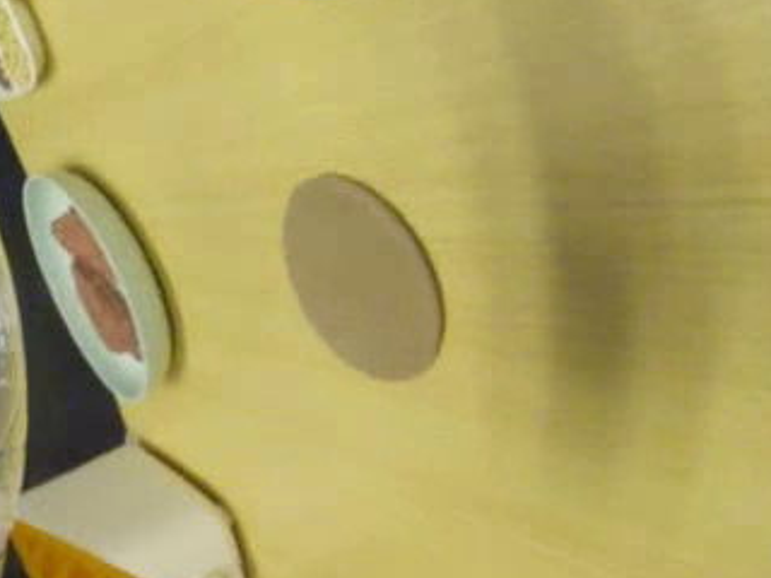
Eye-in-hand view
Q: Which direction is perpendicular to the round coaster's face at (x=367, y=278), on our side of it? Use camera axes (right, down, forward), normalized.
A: [-0.72, 0.39, -0.57]
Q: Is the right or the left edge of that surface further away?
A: Left.
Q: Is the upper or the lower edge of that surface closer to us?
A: Upper.
